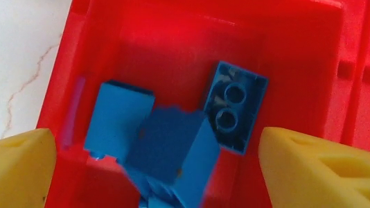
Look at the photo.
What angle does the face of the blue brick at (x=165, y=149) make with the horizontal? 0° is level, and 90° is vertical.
52 deg

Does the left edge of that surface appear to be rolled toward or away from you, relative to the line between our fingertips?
away

